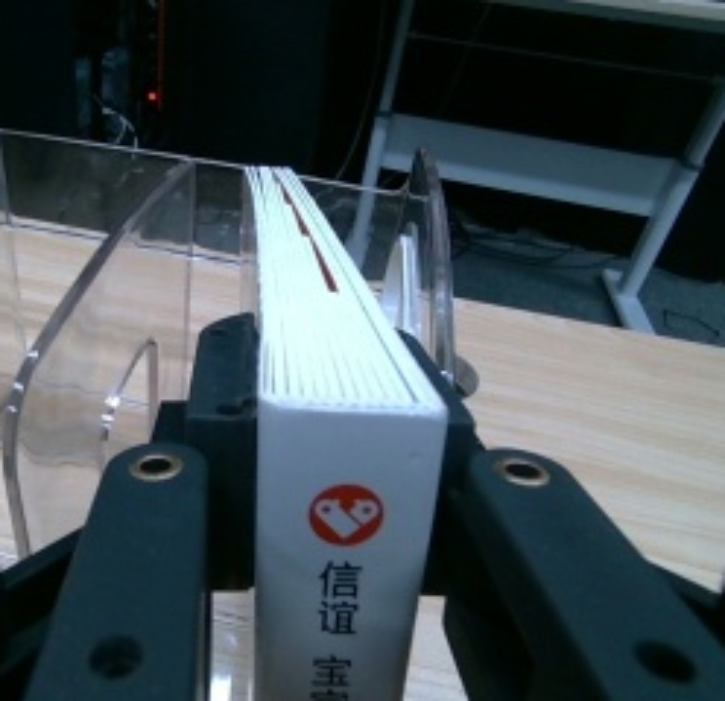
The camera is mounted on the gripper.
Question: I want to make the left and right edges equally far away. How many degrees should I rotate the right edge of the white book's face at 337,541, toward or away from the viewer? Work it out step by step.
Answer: Normal (right, down, forward): [0.18, 0.29, -0.94]
Result: turn it 9 deg toward the viewer

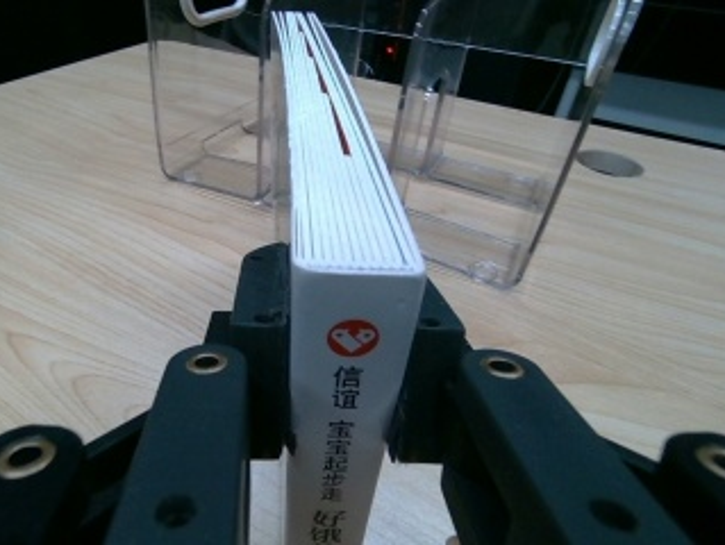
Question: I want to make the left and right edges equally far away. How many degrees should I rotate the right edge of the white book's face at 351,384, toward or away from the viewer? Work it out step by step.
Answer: Normal (right, down, forward): [0.16, 0.50, -0.85]
Result: turn it 10 deg toward the viewer

